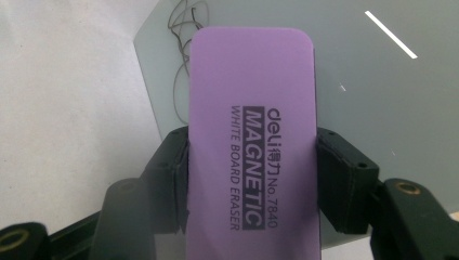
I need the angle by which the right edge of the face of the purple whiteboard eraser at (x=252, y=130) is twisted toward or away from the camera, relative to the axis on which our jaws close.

2° away.

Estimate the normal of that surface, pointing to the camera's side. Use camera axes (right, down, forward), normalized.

x=0.05, y=-0.04, z=-1.00

